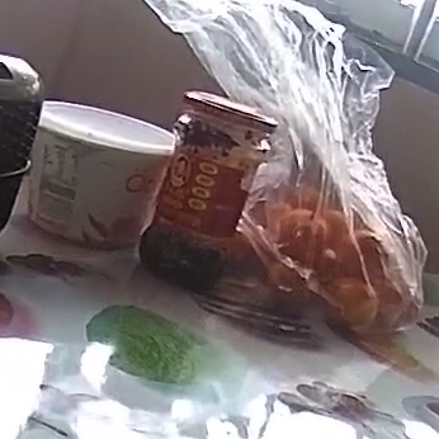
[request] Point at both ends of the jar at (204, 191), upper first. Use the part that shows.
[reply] (228, 98) and (178, 284)
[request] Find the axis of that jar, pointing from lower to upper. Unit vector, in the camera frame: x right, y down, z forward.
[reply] (0.27, -0.92, -0.27)
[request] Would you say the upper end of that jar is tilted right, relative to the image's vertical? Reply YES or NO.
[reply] YES
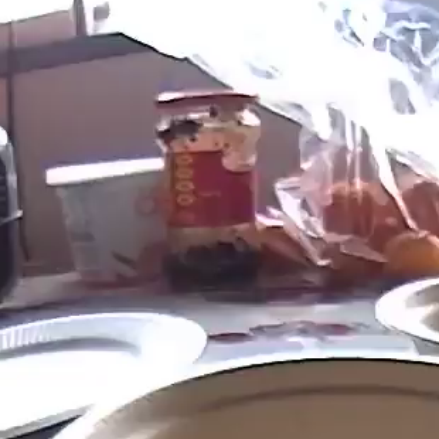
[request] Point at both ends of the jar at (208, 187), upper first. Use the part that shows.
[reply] (207, 89) and (211, 286)
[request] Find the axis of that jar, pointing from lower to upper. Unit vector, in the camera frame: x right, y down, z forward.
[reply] (-0.03, -0.99, -0.11)
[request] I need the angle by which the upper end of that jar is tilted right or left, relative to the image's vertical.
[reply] 1° left
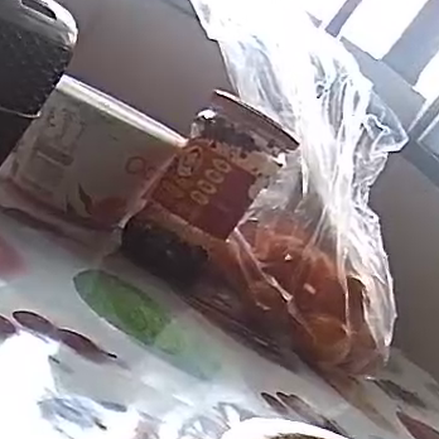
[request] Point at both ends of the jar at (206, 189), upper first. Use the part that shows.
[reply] (257, 107) and (155, 273)
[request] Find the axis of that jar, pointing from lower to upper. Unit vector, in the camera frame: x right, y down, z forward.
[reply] (0.51, -0.85, -0.14)
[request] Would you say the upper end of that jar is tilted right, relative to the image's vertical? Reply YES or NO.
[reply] YES
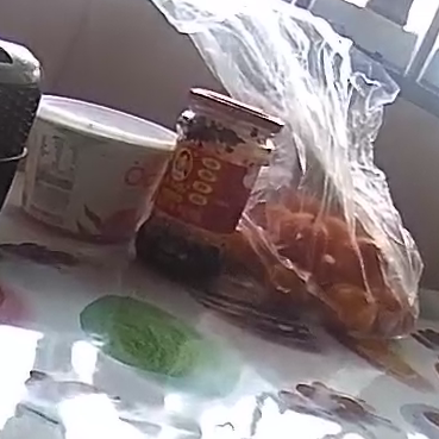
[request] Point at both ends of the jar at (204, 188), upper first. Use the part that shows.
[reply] (236, 99) and (172, 278)
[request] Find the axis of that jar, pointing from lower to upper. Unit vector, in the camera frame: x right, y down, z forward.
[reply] (0.34, -0.91, -0.23)
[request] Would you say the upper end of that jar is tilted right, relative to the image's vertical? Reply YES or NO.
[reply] YES
